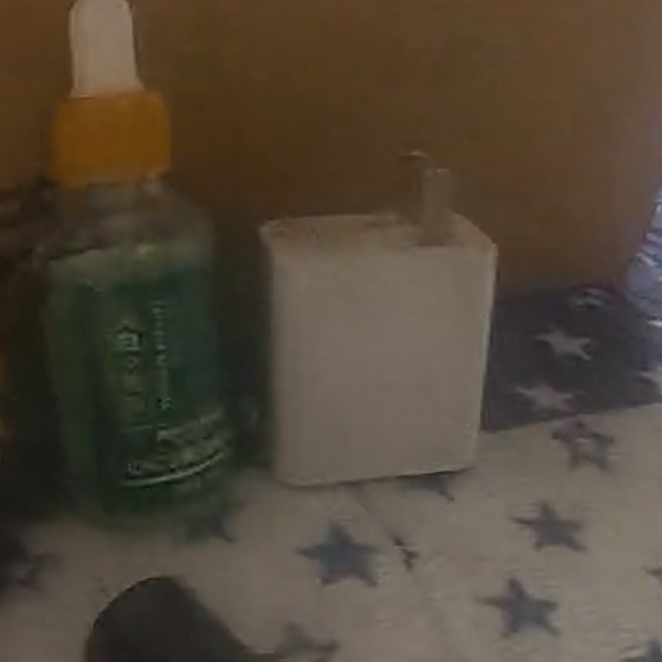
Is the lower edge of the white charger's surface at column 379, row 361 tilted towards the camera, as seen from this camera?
No

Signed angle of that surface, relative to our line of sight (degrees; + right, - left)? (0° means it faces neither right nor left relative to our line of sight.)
19

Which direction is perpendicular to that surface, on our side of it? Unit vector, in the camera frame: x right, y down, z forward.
(0.26, 0.36, -0.90)

